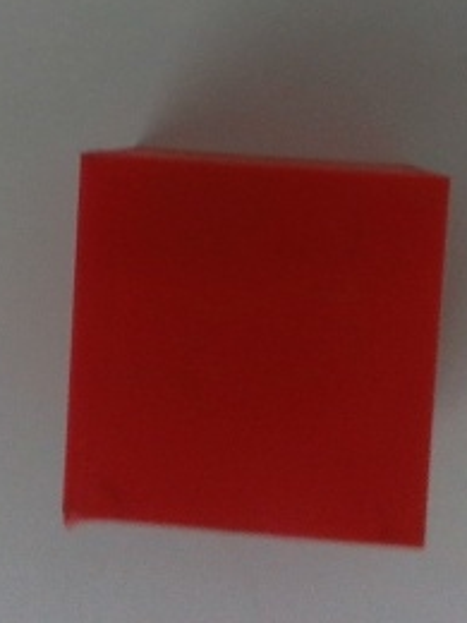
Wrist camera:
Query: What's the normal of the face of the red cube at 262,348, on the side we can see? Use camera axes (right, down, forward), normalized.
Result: (-0.03, 0.20, -0.98)
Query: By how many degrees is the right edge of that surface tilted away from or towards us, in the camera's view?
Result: 0 deg
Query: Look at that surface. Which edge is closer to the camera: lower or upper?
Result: Upper
